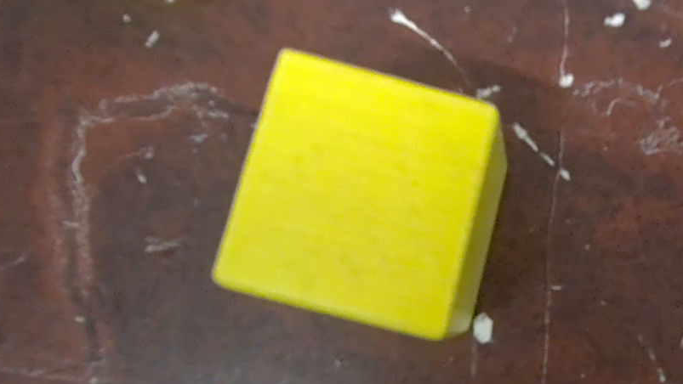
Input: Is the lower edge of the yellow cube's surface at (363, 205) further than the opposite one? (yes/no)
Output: no
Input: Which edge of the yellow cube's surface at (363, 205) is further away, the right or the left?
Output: the left edge
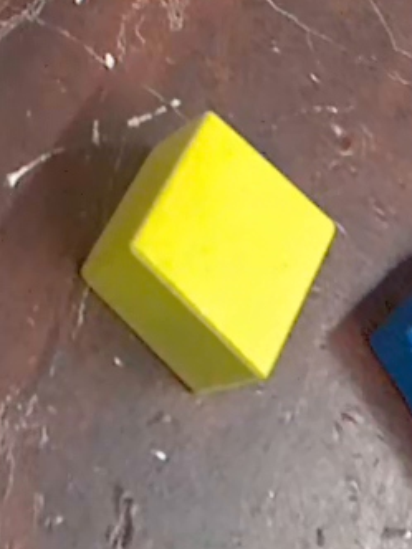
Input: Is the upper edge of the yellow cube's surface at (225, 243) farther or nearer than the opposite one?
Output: farther
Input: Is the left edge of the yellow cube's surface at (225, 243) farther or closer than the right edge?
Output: closer
